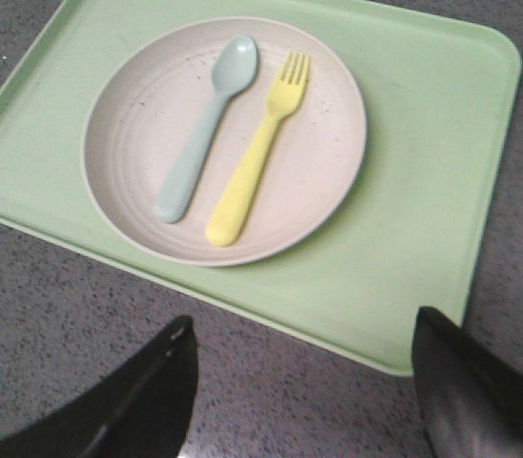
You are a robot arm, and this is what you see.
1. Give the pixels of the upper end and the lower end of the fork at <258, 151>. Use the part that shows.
<304, 53> and <215, 245>
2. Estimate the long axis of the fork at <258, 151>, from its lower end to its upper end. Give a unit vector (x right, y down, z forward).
[0.37, -0.87, 0.32]
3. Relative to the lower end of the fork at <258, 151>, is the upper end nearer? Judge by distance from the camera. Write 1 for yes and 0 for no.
0
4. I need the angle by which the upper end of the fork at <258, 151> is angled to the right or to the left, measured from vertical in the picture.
right by 25°
